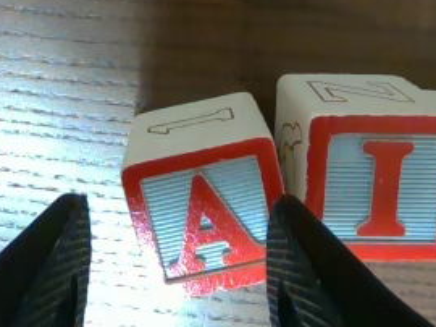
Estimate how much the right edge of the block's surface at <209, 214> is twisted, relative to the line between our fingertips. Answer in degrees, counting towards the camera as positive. 0
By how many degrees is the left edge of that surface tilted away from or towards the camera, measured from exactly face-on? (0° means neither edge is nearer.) 4° towards the camera
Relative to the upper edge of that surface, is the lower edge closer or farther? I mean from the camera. Farther
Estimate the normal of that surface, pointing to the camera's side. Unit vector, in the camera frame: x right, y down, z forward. (0.07, 0.34, -0.94)
